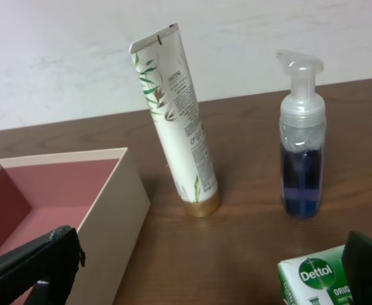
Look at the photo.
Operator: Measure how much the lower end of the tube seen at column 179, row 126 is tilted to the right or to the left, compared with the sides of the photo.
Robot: To the right by 16 deg
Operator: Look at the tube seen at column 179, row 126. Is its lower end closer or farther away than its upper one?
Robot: Farther away
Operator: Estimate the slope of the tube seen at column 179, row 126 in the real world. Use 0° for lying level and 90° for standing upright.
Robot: 87 deg
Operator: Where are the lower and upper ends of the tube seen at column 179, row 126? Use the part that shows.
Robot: column 204, row 216 and column 152, row 29
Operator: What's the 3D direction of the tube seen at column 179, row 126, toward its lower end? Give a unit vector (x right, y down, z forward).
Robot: (0.24, 0.84, 0.49)
